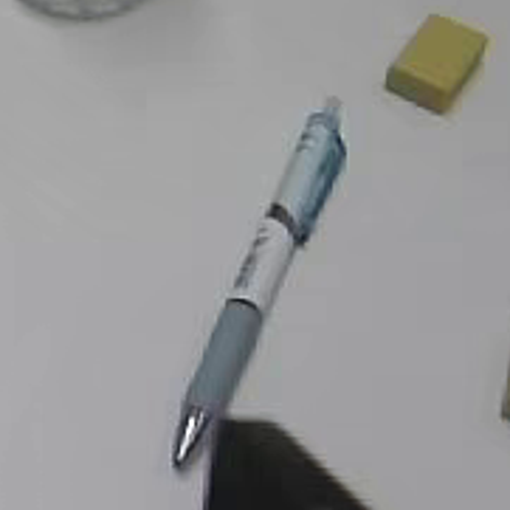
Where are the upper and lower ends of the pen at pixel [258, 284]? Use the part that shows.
[344, 103] and [174, 465]
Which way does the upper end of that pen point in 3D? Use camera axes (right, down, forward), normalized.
(0.34, -0.71, 0.61)
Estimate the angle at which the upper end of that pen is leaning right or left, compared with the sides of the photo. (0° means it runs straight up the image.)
25 degrees right
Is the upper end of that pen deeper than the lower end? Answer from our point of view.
yes
